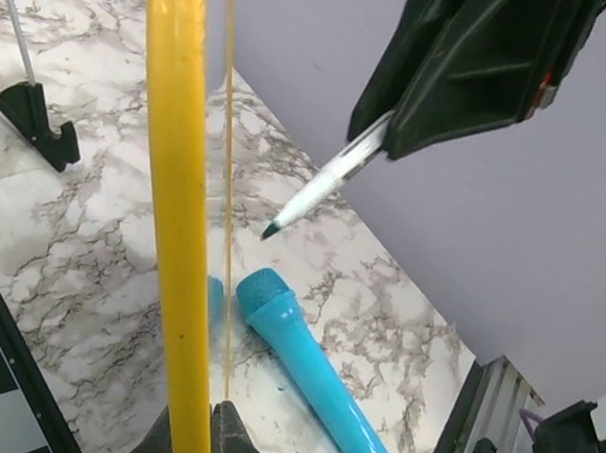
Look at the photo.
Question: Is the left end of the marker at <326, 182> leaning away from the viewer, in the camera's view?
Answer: No

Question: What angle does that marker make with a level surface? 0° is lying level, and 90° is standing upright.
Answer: 32°

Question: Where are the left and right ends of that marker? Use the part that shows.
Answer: <262, 239> and <396, 119>

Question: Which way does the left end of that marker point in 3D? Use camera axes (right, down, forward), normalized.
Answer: x=-0.63, y=0.57, z=-0.53

